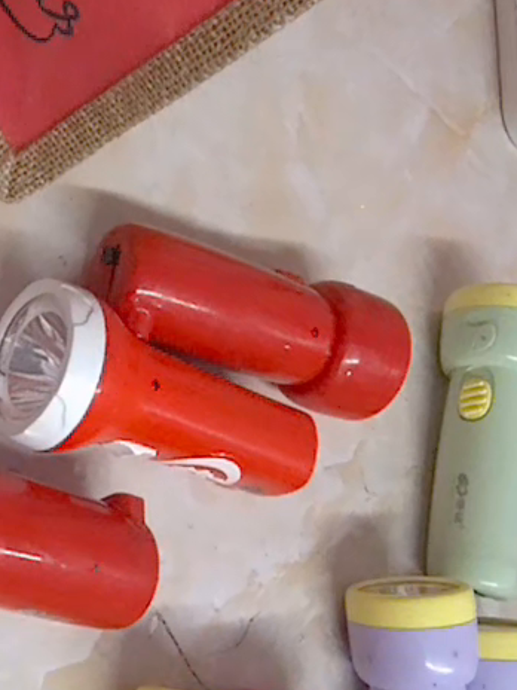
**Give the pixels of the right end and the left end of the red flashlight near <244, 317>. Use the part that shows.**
<404, 381> and <93, 256>

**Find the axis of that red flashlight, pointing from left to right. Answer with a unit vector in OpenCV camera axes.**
x=0.73, y=0.28, z=0.63

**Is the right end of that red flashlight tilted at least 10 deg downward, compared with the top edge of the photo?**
Yes

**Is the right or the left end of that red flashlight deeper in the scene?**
The right end

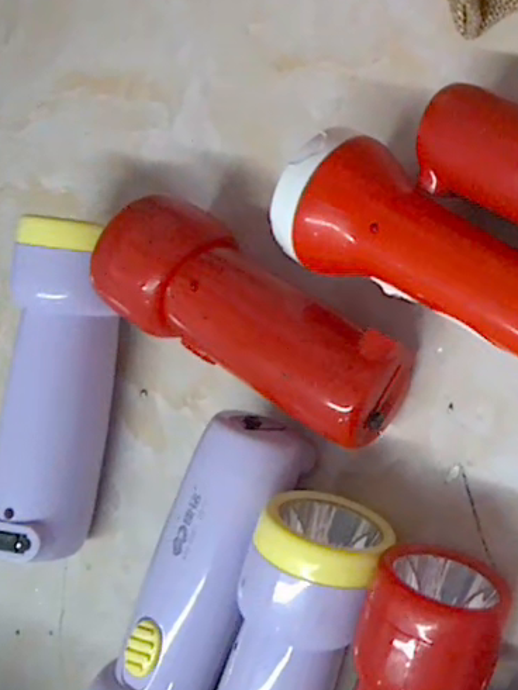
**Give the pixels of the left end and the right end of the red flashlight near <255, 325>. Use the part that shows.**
<105, 227> and <393, 416>

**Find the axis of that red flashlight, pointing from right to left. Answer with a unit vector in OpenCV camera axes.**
x=-0.71, y=-0.48, z=0.52

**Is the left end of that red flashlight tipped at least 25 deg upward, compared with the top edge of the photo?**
Yes

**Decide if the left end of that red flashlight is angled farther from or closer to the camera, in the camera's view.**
Farther from the camera

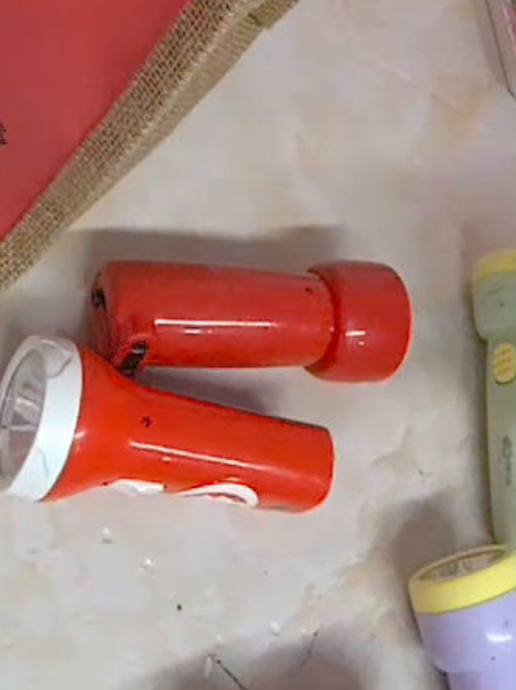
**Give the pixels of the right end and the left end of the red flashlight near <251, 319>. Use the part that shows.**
<410, 325> and <90, 313>

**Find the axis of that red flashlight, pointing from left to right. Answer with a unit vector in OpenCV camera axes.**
x=0.88, y=0.02, z=0.47

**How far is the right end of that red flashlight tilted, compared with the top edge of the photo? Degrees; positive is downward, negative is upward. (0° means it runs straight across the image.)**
2

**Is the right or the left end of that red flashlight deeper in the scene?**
The right end

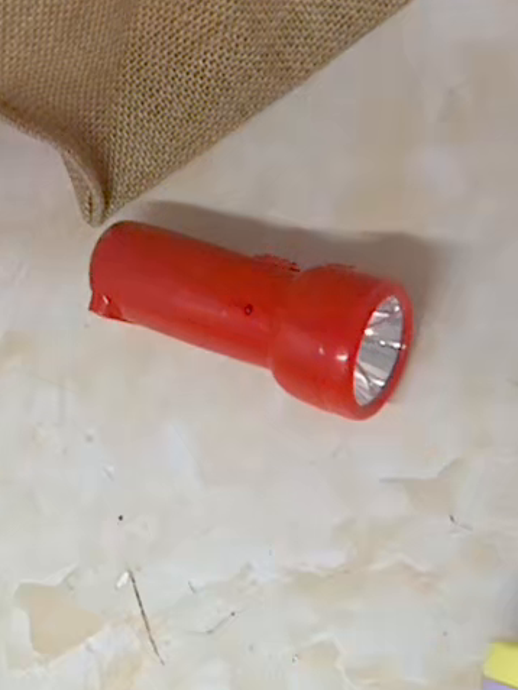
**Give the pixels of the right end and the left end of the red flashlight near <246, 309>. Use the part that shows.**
<404, 366> and <93, 253>

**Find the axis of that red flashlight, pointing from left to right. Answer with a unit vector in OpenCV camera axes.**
x=0.80, y=0.29, z=-0.53

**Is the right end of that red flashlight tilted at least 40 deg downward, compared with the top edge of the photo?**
No

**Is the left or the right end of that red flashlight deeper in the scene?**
The left end

